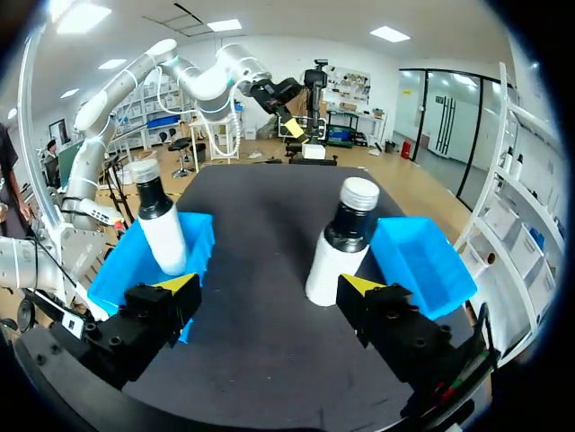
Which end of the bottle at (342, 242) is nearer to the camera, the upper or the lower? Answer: The upper end
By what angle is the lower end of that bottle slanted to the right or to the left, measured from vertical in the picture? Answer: 24 degrees to the left
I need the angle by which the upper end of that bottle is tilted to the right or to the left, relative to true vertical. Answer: 6 degrees to the right
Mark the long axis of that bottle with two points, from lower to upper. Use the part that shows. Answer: (311, 302) and (367, 180)
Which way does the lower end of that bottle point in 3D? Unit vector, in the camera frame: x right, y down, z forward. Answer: (-0.18, 0.83, 0.53)
